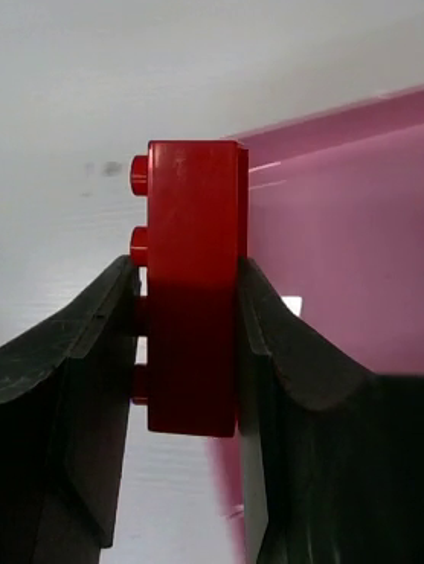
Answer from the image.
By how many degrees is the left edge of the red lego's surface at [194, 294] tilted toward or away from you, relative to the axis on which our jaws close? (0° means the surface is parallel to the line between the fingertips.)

away from me by 9 degrees

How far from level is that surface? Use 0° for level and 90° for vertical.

8 degrees

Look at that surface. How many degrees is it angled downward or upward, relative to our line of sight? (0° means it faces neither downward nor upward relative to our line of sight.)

downward by 10 degrees

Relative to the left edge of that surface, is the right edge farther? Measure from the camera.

no

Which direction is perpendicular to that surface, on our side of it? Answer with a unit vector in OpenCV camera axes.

x=-0.16, y=0.15, z=-0.98

